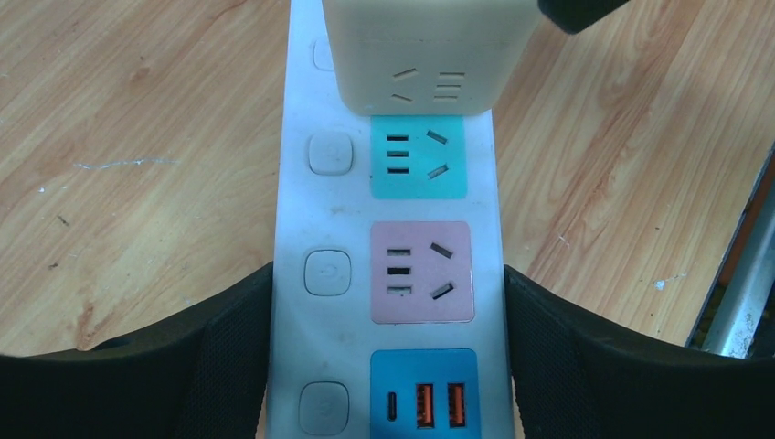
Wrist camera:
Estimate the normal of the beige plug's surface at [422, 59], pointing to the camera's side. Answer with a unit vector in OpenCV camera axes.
[-0.03, 0.96, -0.26]

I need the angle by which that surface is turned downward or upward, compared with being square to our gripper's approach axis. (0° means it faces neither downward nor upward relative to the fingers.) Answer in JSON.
{"direction": "down", "degrees": 25}

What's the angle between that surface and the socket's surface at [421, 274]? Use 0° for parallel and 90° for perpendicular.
89 degrees

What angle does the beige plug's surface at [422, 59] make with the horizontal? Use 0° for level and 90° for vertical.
89 degrees

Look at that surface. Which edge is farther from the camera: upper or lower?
lower

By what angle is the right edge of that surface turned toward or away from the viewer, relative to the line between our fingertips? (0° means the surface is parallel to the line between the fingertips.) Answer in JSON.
{"direction": "none", "degrees": 0}

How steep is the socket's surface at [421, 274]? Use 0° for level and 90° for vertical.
0 degrees

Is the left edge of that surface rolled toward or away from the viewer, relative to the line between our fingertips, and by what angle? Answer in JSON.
{"direction": "toward", "degrees": 2}

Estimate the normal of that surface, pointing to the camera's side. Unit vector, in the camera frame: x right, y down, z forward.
[0.02, -0.24, -0.97]

